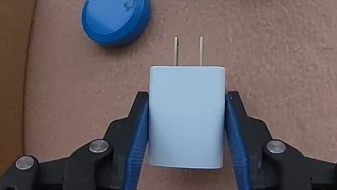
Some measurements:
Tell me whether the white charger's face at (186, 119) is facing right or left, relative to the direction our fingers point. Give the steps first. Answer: Normal (right, down, forward): [-0.19, -0.04, -0.98]
Fingers: [0.07, -0.48, 0.87]
Result: Left.
